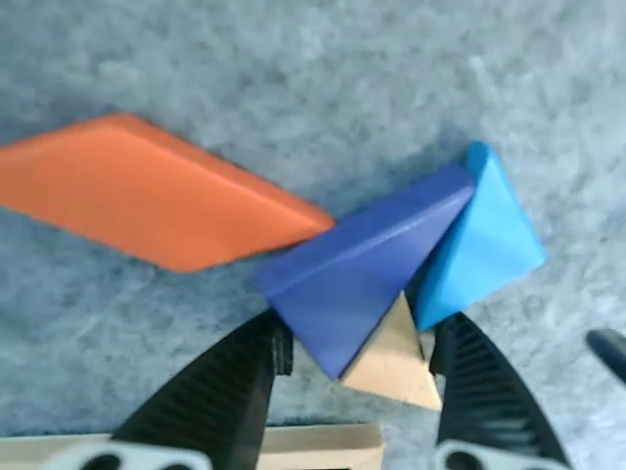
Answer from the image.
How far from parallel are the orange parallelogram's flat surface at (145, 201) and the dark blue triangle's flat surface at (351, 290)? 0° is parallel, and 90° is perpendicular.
16 degrees
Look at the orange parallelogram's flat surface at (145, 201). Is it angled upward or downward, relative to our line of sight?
down
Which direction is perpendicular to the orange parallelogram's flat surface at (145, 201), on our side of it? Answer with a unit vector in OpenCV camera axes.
[0.06, 0.51, -0.86]
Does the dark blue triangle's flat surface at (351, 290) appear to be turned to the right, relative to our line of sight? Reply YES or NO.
YES
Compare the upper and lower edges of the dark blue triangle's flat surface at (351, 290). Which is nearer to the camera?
the upper edge
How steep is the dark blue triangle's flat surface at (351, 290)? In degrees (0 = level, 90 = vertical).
17 degrees
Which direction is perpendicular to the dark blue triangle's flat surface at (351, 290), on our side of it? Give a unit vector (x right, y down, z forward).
[0.27, 0.64, -0.72]
